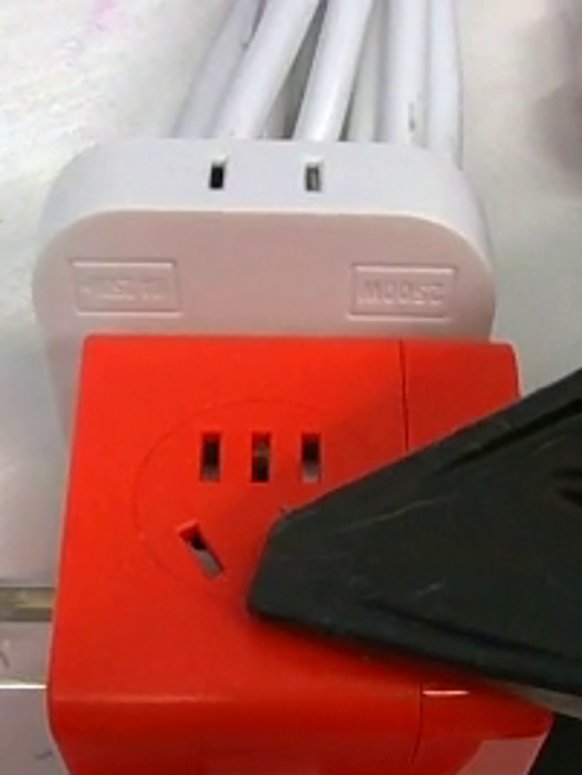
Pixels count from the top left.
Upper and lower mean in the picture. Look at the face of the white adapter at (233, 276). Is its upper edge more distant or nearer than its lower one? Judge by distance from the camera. nearer
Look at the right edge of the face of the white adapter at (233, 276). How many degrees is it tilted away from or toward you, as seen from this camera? 3 deg toward
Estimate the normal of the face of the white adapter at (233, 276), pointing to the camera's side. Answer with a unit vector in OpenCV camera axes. (0.00, 0.52, -0.85)
